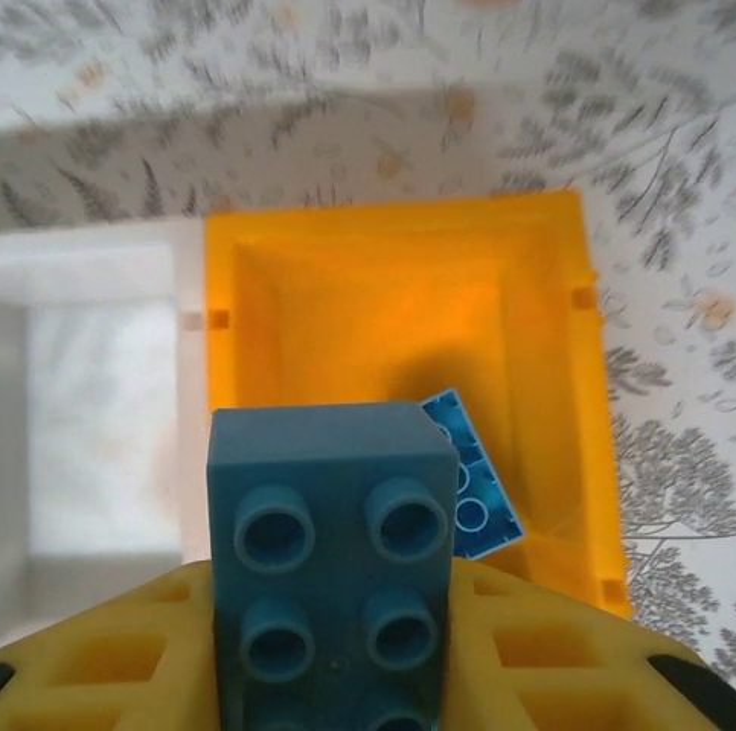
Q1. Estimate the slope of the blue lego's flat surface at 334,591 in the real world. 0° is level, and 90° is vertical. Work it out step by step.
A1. Normal (right, down, forward): (0.16, 0.18, -0.97)
Up: (-0.02, -0.07, -1.00)
Result: 18°

